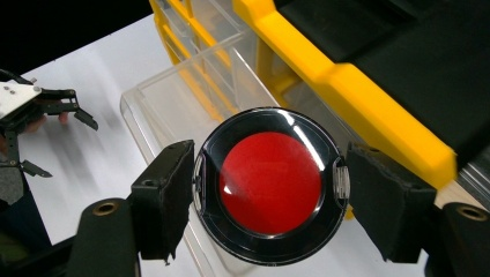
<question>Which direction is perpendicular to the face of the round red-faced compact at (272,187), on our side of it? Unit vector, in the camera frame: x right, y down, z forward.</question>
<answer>(-0.03, -0.18, -0.98)</answer>
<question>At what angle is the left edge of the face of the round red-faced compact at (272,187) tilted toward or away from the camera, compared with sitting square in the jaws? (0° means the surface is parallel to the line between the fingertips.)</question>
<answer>2° away</answer>
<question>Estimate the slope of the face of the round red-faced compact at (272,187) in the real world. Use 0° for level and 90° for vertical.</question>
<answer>13°</answer>
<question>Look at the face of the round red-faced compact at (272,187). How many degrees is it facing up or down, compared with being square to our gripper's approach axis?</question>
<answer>28° up</answer>
